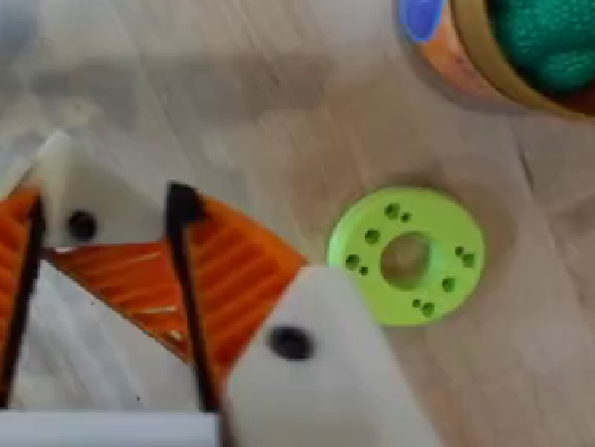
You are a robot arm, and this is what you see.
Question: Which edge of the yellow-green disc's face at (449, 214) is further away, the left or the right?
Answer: The right edge

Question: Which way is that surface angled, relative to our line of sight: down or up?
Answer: Down

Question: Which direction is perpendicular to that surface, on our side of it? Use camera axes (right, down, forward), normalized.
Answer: [0.27, 0.25, -0.93]

